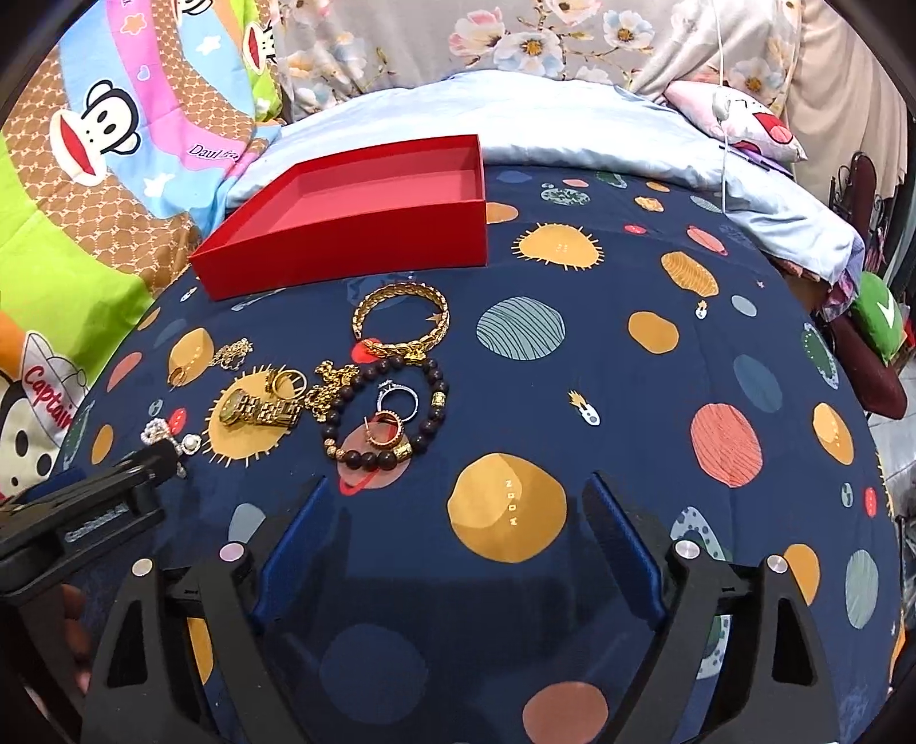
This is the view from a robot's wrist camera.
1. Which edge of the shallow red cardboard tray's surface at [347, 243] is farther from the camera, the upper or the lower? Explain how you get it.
Normal (right, down, forward): x=-0.01, y=0.77, z=-0.64
Result: Lower.
